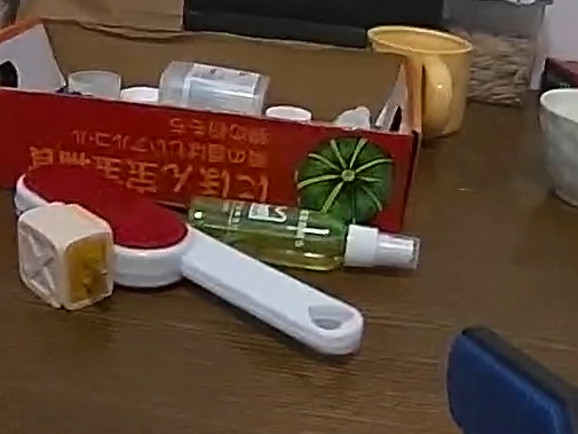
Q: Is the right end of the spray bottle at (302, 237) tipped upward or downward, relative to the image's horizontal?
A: Down.
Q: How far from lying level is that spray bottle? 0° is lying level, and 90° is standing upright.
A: 5°.
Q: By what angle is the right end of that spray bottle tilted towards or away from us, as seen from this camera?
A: Away by 1°.
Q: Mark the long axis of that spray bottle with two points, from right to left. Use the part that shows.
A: (417, 260) and (187, 213)
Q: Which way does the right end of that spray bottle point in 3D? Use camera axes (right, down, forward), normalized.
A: [0.98, 0.20, 0.00]
